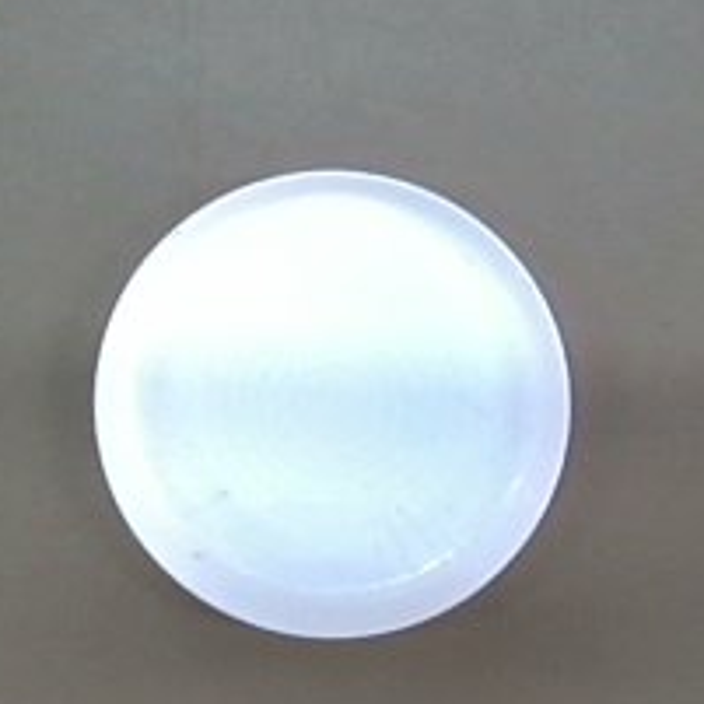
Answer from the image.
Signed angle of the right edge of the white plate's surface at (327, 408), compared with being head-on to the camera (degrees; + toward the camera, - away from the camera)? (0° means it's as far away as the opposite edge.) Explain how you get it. Normal (right, down, forward): (-0.01, 0.16, -0.99)
Result: 1
